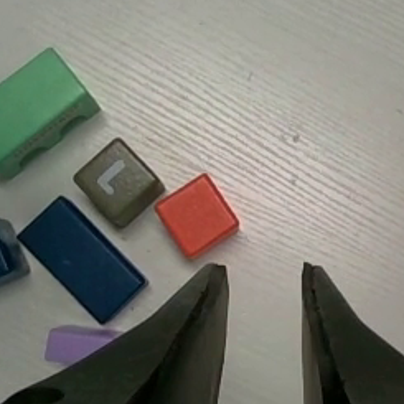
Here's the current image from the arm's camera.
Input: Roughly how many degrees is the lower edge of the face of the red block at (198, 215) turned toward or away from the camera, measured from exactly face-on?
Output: toward by 7°
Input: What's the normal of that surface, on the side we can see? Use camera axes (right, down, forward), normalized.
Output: x=-0.05, y=-0.14, z=-0.99
